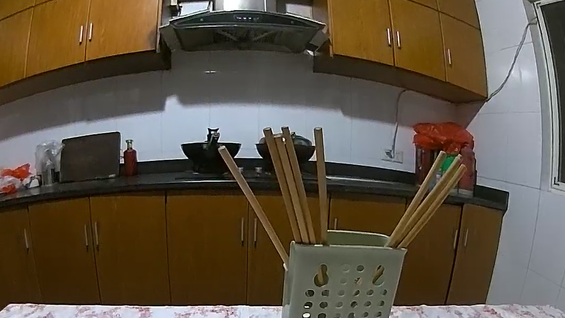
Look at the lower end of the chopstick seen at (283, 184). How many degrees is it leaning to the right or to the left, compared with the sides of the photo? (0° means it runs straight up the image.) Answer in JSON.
{"direction": "right", "degrees": 15}
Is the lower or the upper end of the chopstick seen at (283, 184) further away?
Lower.
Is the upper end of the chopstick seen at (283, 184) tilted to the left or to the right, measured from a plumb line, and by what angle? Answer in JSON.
{"direction": "left", "degrees": 17}
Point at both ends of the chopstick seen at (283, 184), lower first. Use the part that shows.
(298, 241) and (266, 127)
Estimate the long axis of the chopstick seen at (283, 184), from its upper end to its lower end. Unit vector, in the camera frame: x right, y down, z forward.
(0.23, 0.90, 0.38)
